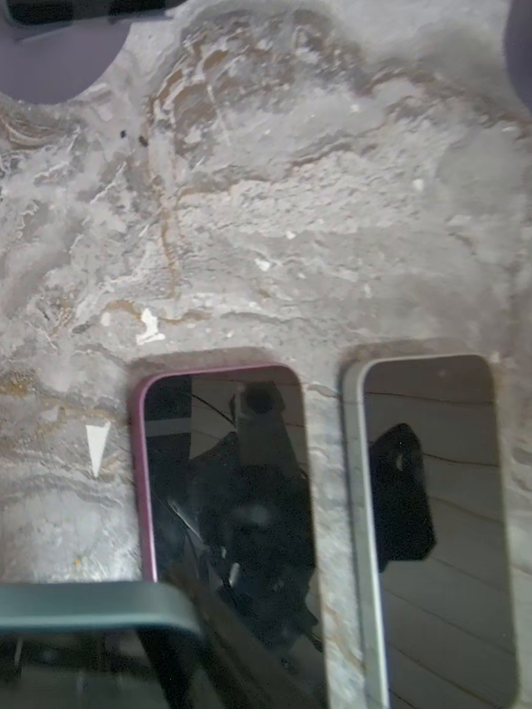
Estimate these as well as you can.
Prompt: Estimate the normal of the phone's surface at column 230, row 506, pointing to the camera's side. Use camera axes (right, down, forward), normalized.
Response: [0.68, -0.04, -0.73]

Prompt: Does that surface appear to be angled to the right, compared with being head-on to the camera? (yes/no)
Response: Yes.

